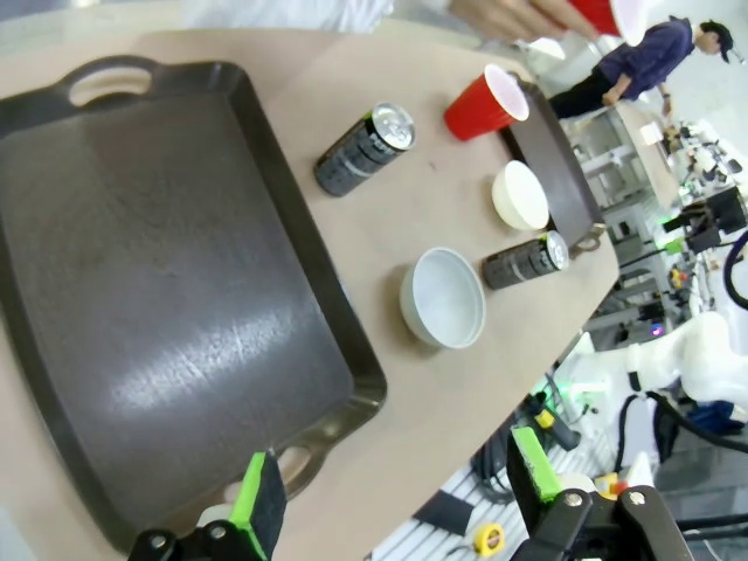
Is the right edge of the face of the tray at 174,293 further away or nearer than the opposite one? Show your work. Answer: Normal (right, down, forward): (0.60, -0.26, -0.75)
Result: further away
